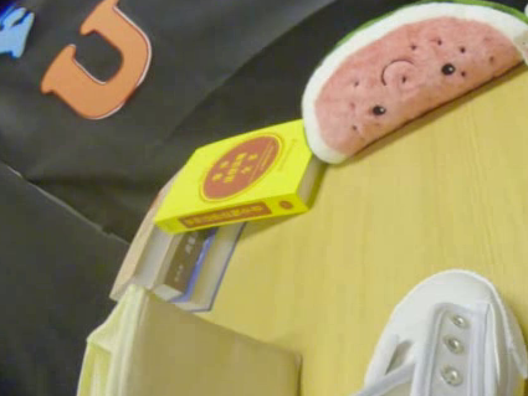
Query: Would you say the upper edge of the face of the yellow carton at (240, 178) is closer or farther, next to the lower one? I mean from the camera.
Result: Farther.
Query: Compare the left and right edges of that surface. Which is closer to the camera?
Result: The right edge.
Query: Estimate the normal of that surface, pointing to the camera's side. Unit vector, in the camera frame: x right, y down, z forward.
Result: [-0.50, -0.59, -0.63]
